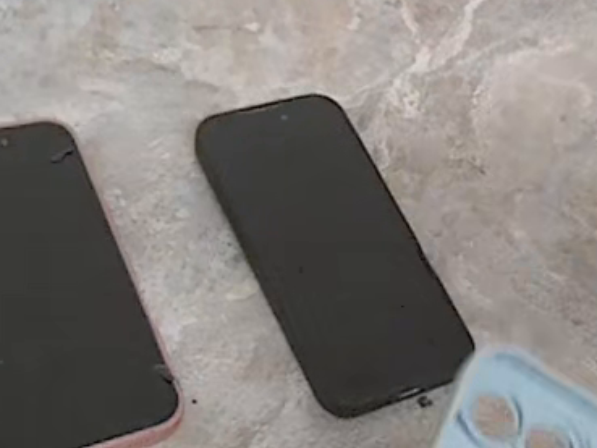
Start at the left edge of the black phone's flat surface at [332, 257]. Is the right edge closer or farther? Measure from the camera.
farther

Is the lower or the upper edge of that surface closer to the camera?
lower

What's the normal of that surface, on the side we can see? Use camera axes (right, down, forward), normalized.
[0.19, -0.63, -0.75]

